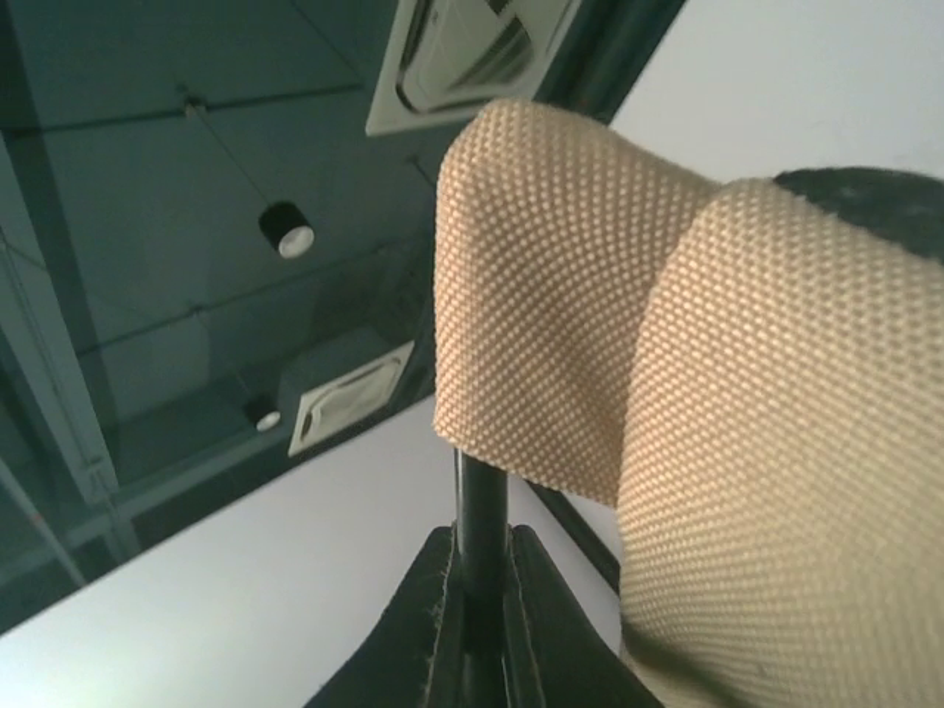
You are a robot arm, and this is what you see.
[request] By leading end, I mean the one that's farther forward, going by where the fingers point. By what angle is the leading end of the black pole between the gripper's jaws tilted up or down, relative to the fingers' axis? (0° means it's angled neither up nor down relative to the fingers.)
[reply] 62 deg up
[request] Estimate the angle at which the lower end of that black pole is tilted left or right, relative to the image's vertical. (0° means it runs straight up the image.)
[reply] 2 deg right
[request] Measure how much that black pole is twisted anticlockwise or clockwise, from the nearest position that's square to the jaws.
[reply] 2 deg anticlockwise
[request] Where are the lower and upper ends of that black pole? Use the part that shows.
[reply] 487,707 and 480,451
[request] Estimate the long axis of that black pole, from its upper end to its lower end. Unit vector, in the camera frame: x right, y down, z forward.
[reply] (0.03, 1.00, -0.05)
